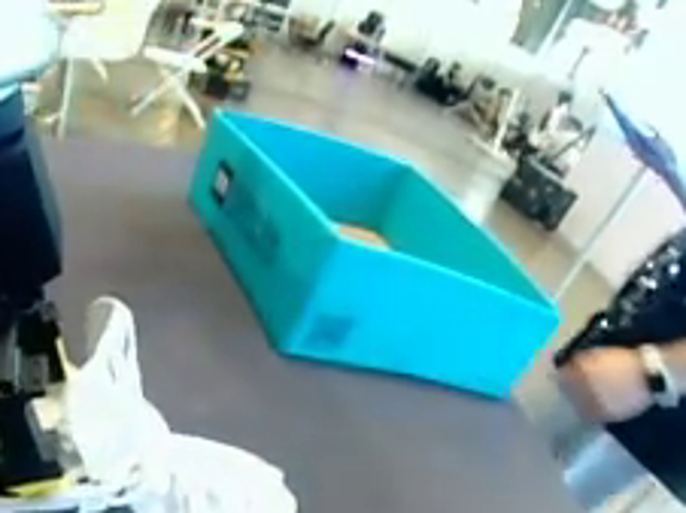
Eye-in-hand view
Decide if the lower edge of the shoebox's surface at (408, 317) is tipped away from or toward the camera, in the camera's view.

away from the camera

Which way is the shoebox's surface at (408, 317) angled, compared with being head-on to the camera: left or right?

right

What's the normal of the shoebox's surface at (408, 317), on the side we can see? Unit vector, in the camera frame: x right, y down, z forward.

(0.37, 0.53, -0.76)

